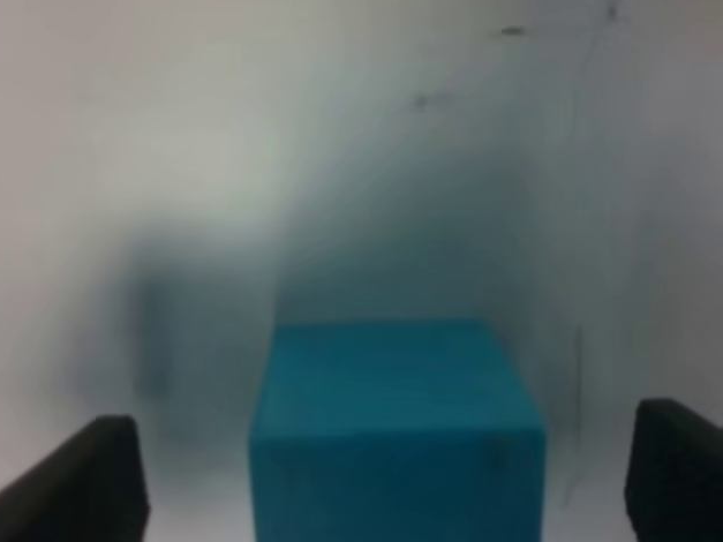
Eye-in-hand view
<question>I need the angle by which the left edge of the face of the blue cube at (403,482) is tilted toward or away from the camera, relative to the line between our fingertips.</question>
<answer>Toward by 1°</answer>
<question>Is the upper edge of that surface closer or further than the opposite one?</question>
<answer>Closer</answer>
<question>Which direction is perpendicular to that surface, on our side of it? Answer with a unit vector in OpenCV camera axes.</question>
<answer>[0.06, 0.23, -0.97]</answer>
